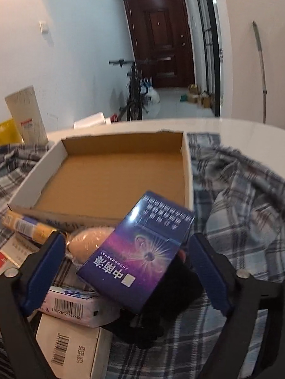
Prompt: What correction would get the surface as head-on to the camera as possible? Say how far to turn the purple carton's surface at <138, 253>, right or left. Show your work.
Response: Normal (right, down, forward): x=0.10, y=-0.66, z=-0.75
Result: turn it 5° left

